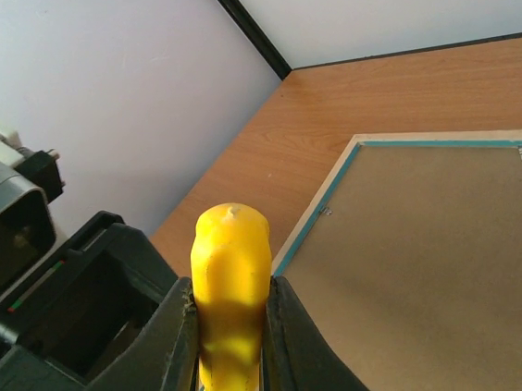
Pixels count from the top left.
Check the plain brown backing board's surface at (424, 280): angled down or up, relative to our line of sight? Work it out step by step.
Normal (right, down, forward): (-0.59, -0.61, -0.53)
Result: Up.

